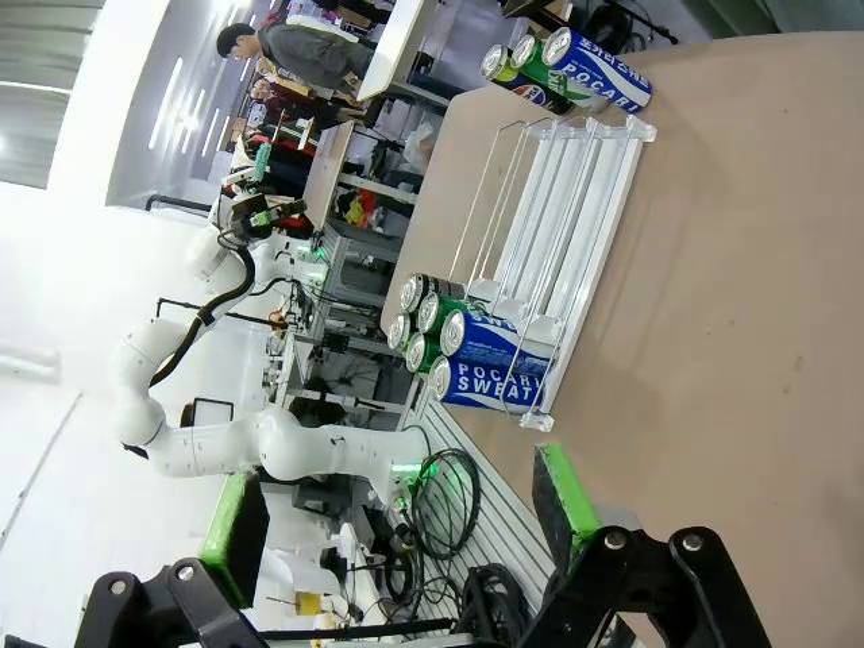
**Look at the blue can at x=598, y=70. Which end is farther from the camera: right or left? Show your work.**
Ends: left x=547, y=40; right x=647, y=103
Axis, right to left (right, down, forward): x=-0.89, y=-0.22, z=-0.40
Result: right

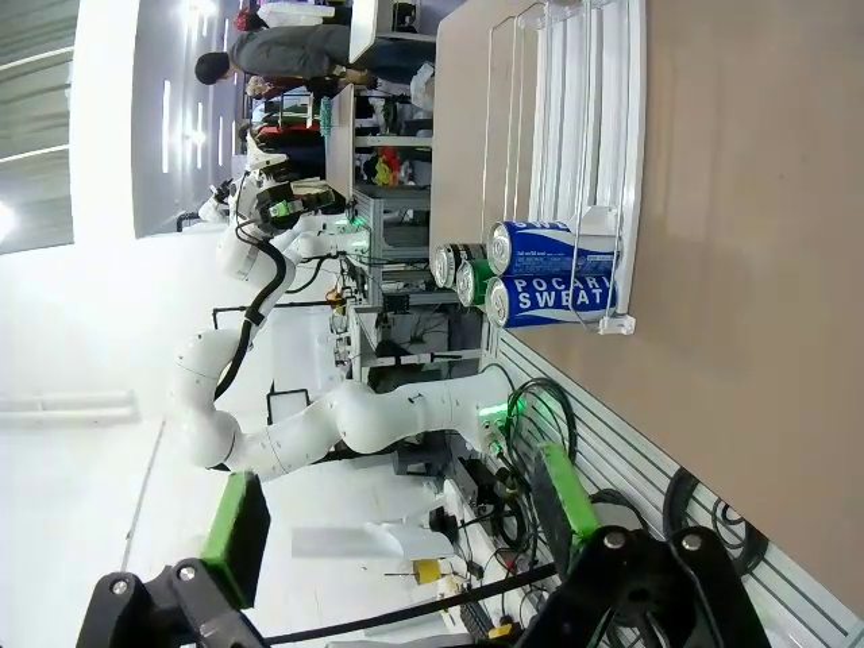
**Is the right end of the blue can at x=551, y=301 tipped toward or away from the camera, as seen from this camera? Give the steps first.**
Ends: right x=616, y=300; left x=486, y=302
Axis, left to right (right, down, forward): x=0.94, y=-0.03, z=0.33
Result: away

